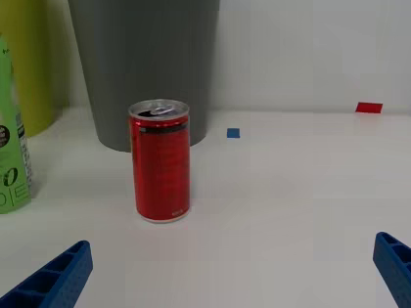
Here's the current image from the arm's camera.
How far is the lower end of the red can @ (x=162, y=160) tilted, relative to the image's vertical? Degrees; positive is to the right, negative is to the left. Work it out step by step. Ends: lower (x=166, y=221); upper (x=157, y=100)
Result: 4
